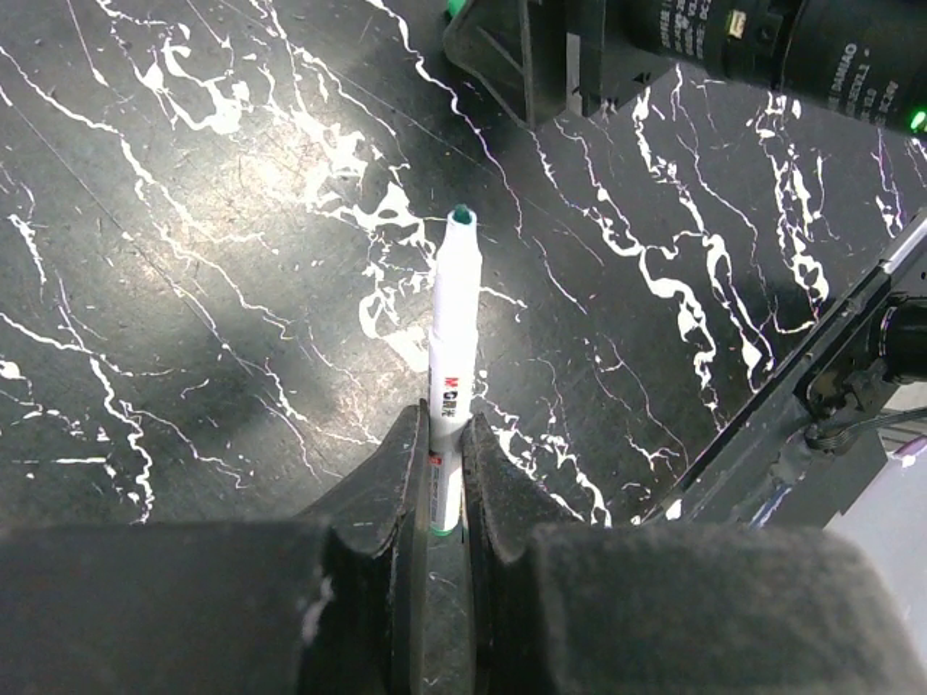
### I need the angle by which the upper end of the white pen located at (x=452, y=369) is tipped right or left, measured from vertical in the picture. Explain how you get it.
Ends: upper (x=462, y=206); lower (x=441, y=535)
Result: right by 4 degrees

